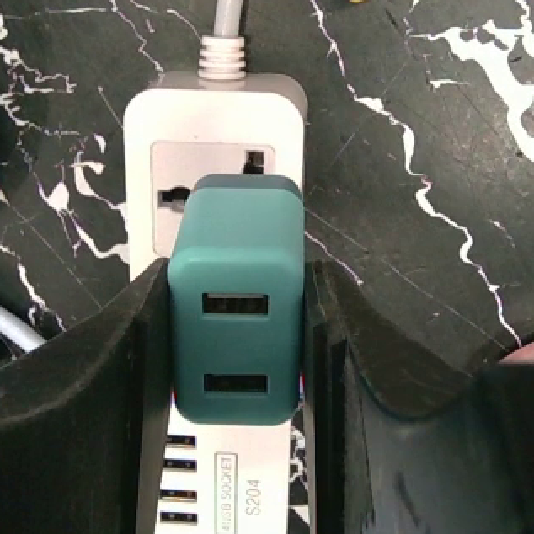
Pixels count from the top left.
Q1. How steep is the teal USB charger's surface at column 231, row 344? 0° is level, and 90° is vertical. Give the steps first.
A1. Normal (right, down, forward): [-0.03, 0.36, -0.93]
Up: [-0.06, 0.41, -0.91]
Result: 4°

